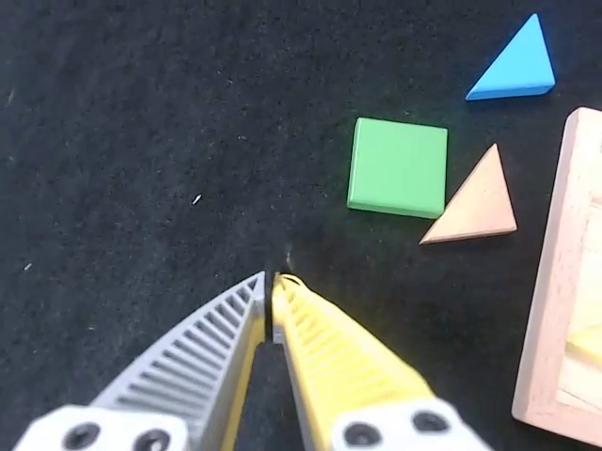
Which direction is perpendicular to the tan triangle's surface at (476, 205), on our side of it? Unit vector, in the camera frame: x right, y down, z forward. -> [-0.04, -0.23, -0.97]
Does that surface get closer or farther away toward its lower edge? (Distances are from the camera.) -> closer
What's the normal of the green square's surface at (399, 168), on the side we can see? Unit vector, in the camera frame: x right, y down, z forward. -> [0.02, -0.22, -0.98]
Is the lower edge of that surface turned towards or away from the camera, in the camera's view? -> towards
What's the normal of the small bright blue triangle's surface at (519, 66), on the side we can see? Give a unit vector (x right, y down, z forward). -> [-0.05, -0.21, -0.98]
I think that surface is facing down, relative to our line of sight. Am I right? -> nope
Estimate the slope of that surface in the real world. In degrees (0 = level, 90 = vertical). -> 3 degrees
